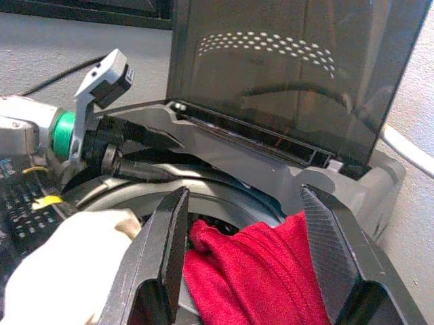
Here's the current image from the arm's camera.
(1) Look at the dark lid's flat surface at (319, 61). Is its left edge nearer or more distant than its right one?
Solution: More distant.
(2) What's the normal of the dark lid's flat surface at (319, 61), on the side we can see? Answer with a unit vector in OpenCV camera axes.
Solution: [-0.70, 0.21, -0.68]
